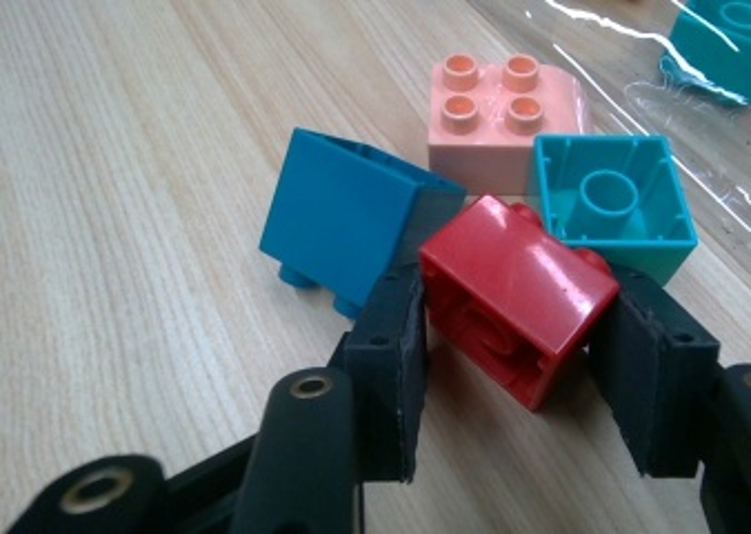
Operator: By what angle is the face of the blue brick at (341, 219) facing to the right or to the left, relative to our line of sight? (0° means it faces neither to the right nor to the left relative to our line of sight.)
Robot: Left by 32°.
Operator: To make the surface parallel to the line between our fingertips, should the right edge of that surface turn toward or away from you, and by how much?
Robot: Turn it away from me by 18°.
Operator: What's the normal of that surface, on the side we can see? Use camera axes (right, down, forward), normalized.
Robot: x=-0.48, y=0.11, z=-0.87
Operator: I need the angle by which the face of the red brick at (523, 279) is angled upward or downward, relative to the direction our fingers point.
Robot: Up by 45°.
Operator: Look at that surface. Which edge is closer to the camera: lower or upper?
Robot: Lower.
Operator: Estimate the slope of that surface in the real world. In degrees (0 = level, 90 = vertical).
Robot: 3°.
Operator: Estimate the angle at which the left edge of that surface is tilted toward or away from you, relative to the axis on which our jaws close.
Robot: 0°.
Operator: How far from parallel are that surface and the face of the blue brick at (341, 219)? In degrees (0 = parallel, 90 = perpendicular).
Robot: 38°.
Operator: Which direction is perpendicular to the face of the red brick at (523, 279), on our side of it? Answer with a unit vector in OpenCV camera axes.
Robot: x=-0.16, y=-0.47, z=-0.87
